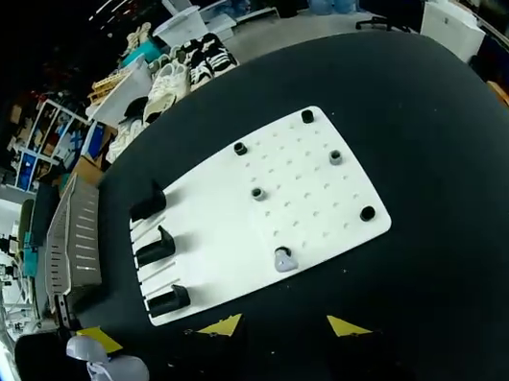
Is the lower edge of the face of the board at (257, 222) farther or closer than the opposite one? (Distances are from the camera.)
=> Closer
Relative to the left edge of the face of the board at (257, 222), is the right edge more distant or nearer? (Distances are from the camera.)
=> Nearer
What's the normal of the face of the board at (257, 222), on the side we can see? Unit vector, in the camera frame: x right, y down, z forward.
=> (-0.36, -0.34, -0.87)
